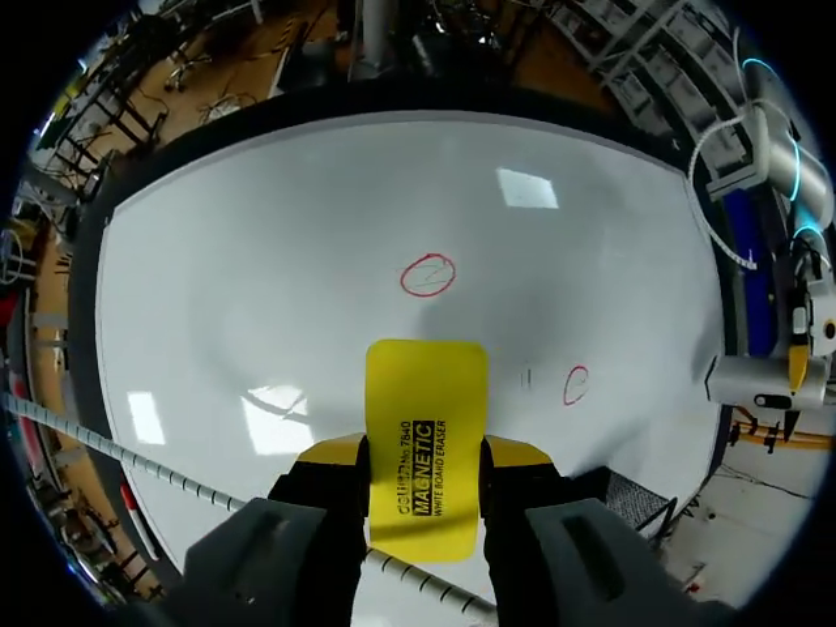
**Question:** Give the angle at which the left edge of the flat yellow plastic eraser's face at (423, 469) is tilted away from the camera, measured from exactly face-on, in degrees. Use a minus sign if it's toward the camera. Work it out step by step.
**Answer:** Normal (right, down, forward): (0.04, -0.14, -0.99)
Result: -4

